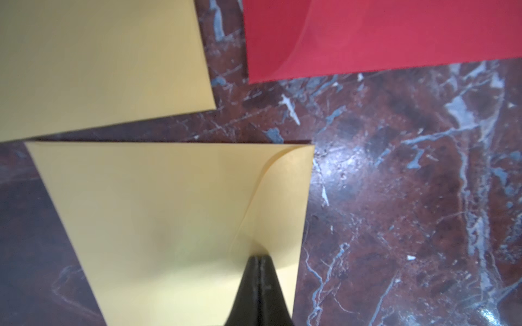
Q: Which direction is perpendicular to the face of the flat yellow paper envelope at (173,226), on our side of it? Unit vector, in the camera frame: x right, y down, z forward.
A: x=0.06, y=0.37, z=-0.93
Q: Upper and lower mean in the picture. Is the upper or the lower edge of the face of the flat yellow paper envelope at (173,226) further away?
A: Lower.
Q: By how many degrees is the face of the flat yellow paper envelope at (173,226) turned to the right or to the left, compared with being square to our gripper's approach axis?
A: Right by 3°.
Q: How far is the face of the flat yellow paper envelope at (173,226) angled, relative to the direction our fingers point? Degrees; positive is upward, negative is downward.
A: 5
